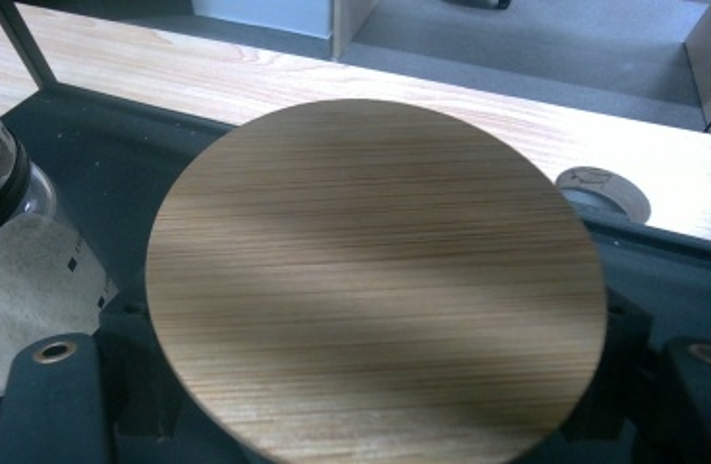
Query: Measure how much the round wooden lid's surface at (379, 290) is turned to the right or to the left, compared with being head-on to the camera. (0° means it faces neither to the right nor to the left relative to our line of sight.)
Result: 9° to the right
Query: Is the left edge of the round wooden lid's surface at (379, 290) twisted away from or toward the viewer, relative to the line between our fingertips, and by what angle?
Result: 0°
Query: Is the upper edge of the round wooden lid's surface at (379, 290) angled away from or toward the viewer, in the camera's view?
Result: away from the viewer
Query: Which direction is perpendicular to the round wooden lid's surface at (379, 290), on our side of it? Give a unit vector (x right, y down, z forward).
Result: x=0.09, y=-0.54, z=-0.84
